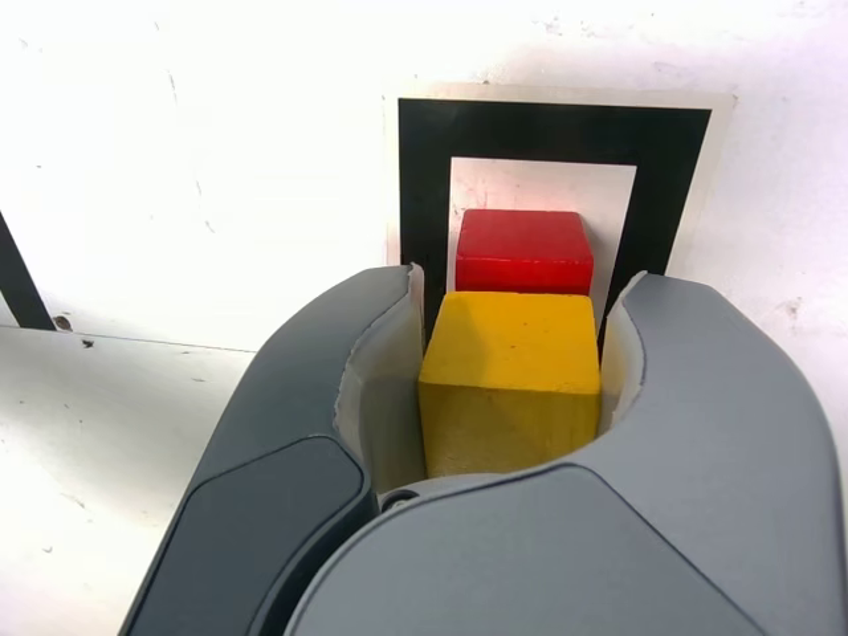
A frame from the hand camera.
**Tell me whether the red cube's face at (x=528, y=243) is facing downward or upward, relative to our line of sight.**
up

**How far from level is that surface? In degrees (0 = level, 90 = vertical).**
89°

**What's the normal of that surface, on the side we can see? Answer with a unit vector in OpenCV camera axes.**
[-0.03, -0.84, -0.54]

